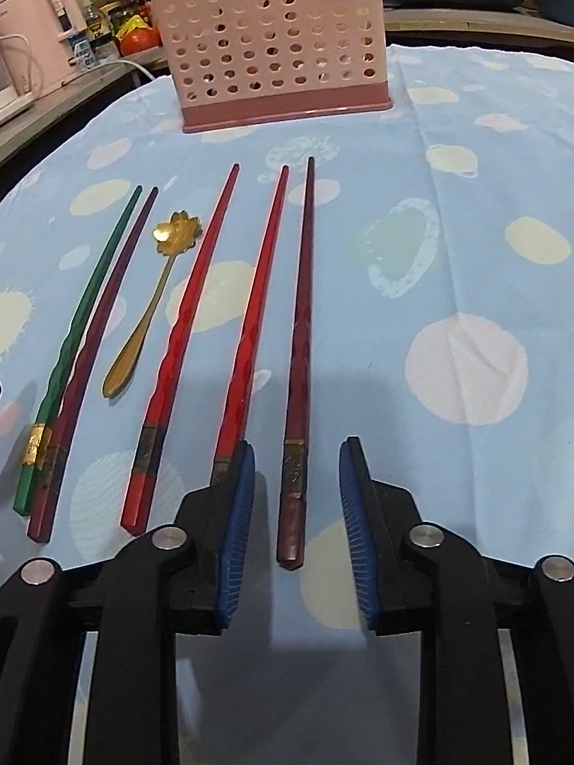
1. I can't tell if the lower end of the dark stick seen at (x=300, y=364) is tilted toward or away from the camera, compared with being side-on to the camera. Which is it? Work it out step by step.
Ends: lower (x=289, y=571); upper (x=311, y=157)
Axis, upper to lower (right, down, forward): (-0.06, 0.81, -0.58)
Result: Toward the camera
